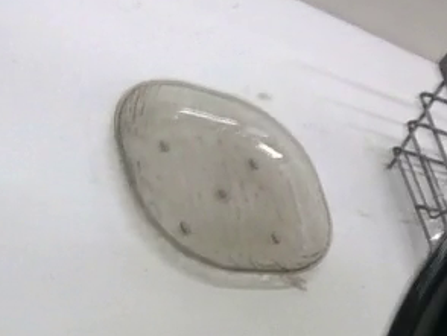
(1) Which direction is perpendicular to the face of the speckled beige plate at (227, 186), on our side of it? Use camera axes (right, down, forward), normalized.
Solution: [0.45, -0.59, -0.67]
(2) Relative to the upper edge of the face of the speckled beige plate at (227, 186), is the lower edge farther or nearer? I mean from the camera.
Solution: nearer
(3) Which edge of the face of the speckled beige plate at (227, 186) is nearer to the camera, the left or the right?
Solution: left
